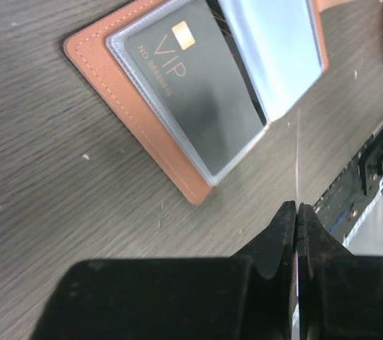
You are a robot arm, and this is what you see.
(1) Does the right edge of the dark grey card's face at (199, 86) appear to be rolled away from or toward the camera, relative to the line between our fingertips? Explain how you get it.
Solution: Normal (right, down, forward): x=0.55, y=0.29, z=-0.79
Line between the fingertips: x=0.94, y=0.00, z=-0.33
Result: away
